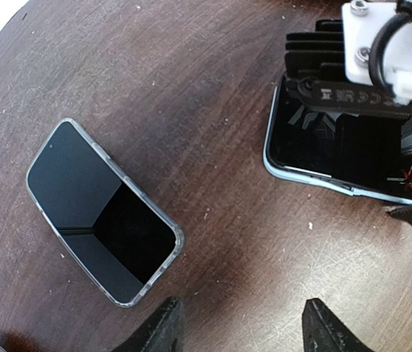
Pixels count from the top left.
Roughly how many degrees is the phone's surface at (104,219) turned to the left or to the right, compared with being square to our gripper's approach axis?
1° to the left
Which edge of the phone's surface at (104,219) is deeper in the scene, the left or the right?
the left edge
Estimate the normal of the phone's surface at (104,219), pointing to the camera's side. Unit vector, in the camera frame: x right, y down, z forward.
x=-0.17, y=-0.18, z=-0.97
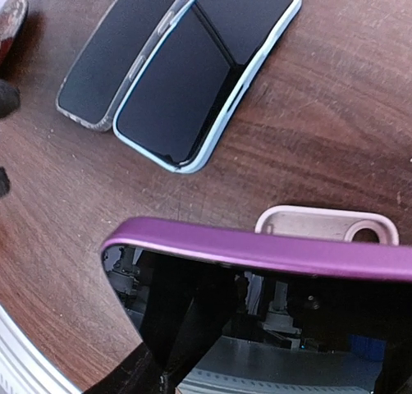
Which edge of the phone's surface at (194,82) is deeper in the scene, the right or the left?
the left edge
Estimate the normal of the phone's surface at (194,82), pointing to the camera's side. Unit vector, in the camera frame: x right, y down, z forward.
x=-0.37, y=-0.10, z=-0.92
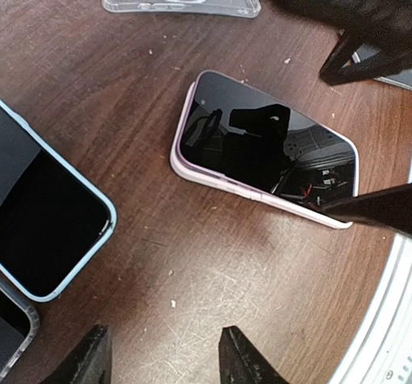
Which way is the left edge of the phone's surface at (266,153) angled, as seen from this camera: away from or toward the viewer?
toward the viewer
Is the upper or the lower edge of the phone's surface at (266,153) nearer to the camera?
the lower edge
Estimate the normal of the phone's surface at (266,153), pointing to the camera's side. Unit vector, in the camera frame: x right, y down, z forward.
x=0.30, y=-0.19, z=-0.93
